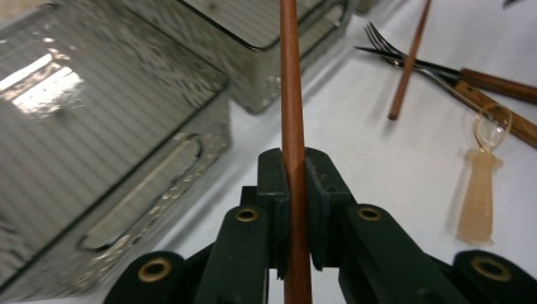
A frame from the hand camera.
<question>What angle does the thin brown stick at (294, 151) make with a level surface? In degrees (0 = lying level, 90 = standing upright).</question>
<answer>3°.</answer>
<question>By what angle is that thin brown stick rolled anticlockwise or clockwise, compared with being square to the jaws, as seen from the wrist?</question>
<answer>1° anticlockwise.</answer>
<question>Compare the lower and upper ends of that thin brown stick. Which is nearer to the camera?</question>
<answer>Lower.</answer>
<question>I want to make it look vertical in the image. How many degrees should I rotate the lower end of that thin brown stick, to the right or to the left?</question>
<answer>Turn it 3° left.</answer>
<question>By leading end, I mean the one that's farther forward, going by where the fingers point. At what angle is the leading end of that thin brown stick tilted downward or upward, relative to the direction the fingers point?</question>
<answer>50° up.</answer>
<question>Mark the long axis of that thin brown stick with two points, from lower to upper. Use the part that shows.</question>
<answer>(302, 303) and (286, 0)</answer>
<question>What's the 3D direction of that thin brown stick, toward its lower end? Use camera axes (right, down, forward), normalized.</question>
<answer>x=0.01, y=0.92, z=-0.39</answer>
